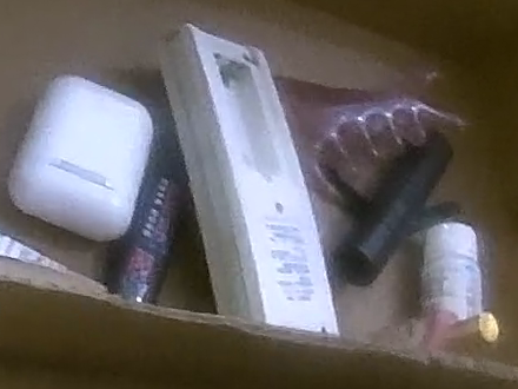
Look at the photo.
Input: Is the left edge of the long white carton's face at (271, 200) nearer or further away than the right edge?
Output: Nearer
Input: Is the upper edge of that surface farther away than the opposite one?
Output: Yep
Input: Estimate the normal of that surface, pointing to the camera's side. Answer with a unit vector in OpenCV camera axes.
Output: (0.74, -0.37, -0.56)
